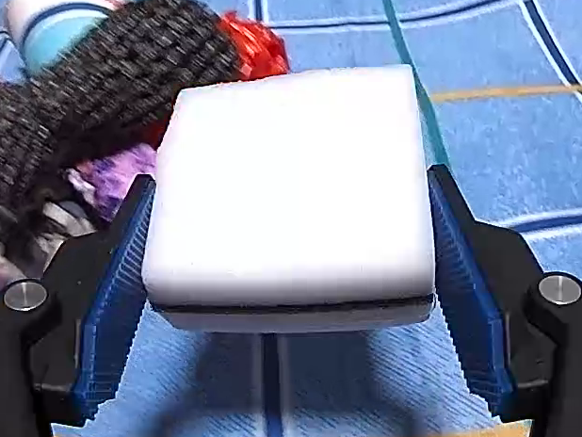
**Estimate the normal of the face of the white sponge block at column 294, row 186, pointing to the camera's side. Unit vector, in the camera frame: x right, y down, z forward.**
[-0.13, -0.53, -0.84]

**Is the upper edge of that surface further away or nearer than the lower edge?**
Further away.

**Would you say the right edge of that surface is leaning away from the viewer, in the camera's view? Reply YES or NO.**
NO

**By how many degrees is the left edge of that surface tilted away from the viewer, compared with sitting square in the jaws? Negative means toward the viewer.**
8

